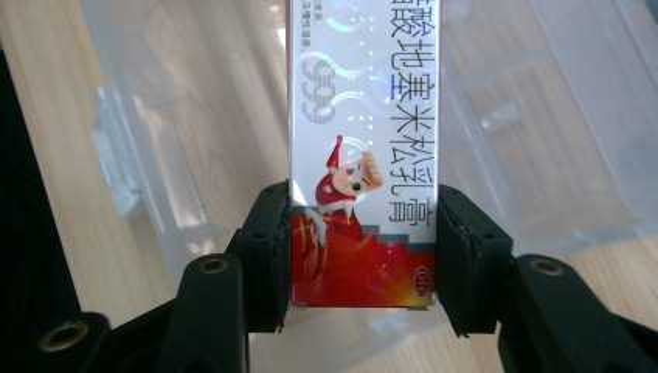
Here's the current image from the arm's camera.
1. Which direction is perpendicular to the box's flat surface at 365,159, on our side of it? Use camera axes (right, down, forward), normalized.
[-0.03, 0.02, -1.00]
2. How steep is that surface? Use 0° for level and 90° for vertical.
12 deg
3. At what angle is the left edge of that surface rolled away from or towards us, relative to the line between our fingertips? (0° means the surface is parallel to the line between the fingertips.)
2 deg away from us
